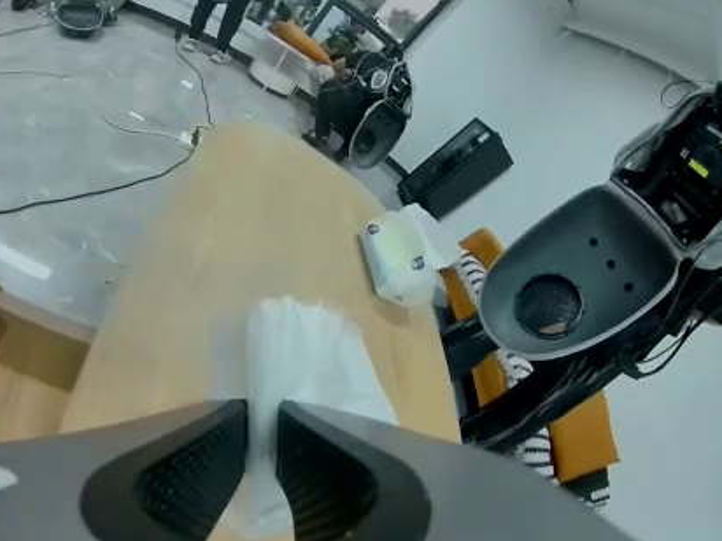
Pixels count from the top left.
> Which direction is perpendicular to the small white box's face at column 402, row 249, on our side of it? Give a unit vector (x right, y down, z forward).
x=-0.11, y=-0.48, z=-0.87
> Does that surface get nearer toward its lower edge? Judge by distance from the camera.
Yes.
